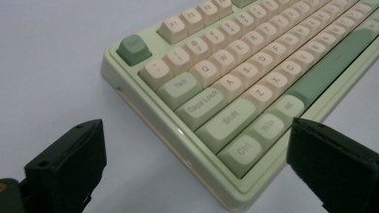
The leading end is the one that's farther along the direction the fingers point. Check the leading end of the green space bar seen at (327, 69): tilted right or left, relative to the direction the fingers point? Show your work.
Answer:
Ends: right (368, 29); left (295, 101)
Axis, left to right (right, down, forward): x=0.72, y=-0.52, z=0.47
Fingers: x=-0.07, y=-0.26, z=0.96
Result: right
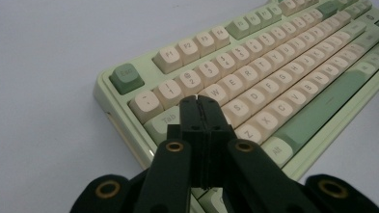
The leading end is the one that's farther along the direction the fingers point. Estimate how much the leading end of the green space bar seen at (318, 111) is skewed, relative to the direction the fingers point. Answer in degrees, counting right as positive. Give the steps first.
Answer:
Ends: right (362, 72); left (282, 145)
Axis, left to right (right, down, forward): x=0.76, y=-0.45, z=0.47
Fingers: x=-0.07, y=-0.32, z=0.94
Result: 56
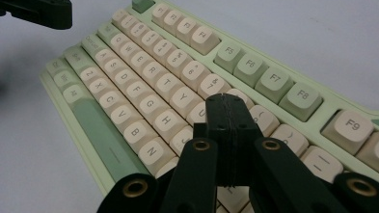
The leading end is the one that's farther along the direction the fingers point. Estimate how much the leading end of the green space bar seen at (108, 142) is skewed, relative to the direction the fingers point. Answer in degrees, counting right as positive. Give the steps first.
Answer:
Ends: upper (79, 101); lower (136, 182)
Axis, lower to upper (right, down, forward): x=-0.64, y=-0.55, z=0.53
Fingers: x=0.06, y=-0.35, z=0.93
Result: -46
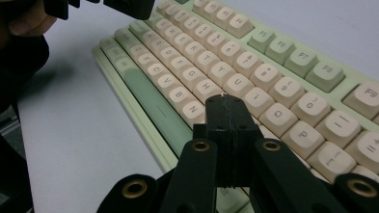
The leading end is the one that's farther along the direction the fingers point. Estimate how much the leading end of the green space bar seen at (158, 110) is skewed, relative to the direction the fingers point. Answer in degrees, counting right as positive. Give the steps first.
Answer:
Ends: upper (127, 70); lower (188, 147)
Axis, lower to upper (right, down, forward): x=-0.56, y=-0.60, z=0.57
Fingers: x=0.06, y=-0.35, z=0.94
Result: -40
